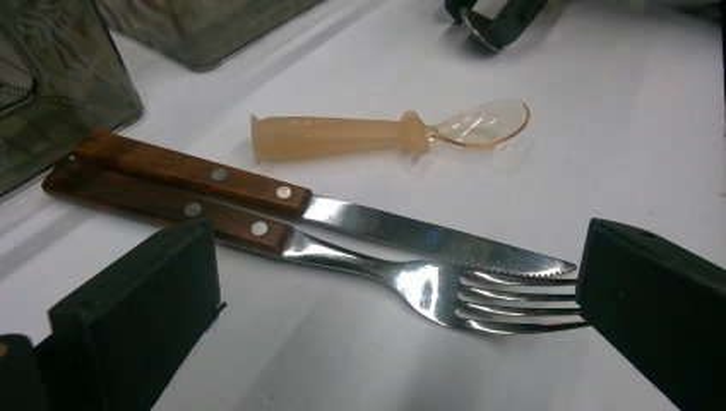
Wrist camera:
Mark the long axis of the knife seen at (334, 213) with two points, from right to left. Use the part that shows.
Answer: (572, 279) and (77, 142)
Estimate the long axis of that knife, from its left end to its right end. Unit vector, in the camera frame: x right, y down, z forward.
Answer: [0.96, 0.27, -0.02]
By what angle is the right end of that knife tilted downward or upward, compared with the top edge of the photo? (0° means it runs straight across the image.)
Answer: 16° down
